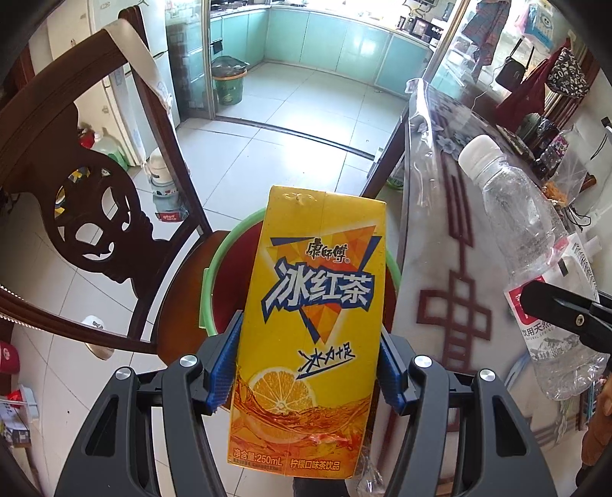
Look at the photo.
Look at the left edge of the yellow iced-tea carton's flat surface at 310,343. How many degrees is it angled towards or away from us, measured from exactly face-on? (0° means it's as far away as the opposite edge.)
2° towards

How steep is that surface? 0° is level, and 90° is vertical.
10°

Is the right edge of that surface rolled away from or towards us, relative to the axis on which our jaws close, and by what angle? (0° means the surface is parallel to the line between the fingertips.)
1° away

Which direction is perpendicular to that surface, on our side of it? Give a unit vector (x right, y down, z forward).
[0.02, -0.33, -0.94]

